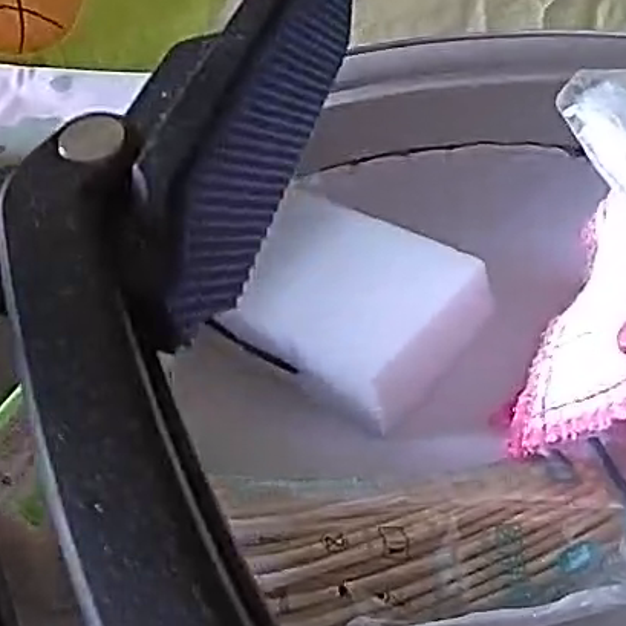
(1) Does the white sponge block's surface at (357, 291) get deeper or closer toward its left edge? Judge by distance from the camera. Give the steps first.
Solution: Normal (right, down, forward): [-0.24, -0.67, -0.71]
Result: deeper
